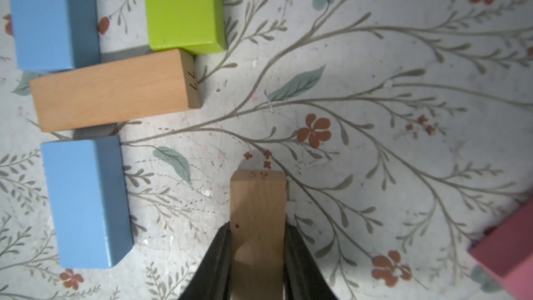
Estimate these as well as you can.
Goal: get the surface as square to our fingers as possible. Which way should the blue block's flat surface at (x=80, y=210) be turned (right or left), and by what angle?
Turn it right by 5°.
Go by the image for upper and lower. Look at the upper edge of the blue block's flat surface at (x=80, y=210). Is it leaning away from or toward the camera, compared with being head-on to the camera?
Toward the camera.
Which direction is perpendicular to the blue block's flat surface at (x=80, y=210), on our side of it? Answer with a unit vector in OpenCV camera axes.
x=-0.05, y=0.20, z=-0.98
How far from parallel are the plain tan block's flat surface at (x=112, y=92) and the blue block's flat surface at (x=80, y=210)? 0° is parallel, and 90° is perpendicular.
2°.
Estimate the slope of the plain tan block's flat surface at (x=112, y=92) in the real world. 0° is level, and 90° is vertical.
2°.
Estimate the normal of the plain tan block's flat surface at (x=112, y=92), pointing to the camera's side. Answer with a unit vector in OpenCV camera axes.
x=-0.06, y=0.24, z=-0.97
